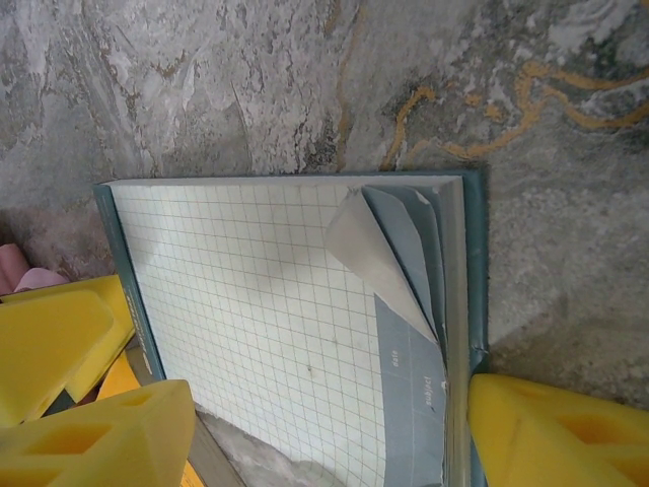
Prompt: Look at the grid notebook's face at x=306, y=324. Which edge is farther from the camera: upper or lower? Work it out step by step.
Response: Normal (right, down, forward): x=-0.60, y=0.33, z=-0.73
Result: Lower

